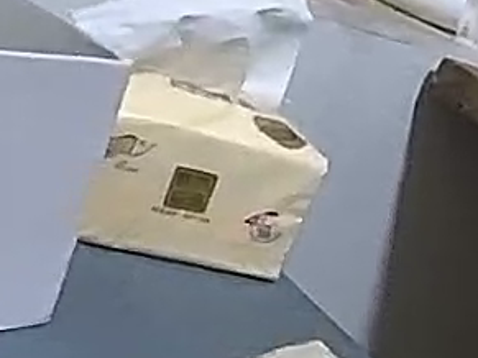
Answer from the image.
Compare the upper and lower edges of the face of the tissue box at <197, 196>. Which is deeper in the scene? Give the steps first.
Normal (right, down, forward): [0.30, 0.42, -0.86]
Result: the lower edge
